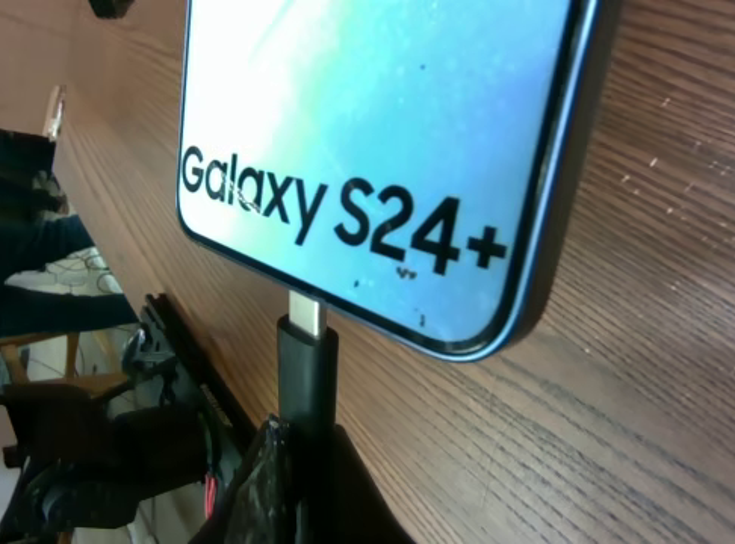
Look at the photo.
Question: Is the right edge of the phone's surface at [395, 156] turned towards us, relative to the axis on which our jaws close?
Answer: yes

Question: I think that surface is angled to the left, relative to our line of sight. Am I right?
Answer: yes

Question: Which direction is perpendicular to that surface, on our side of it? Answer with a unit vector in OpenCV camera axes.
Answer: (-0.55, 0.09, -0.83)

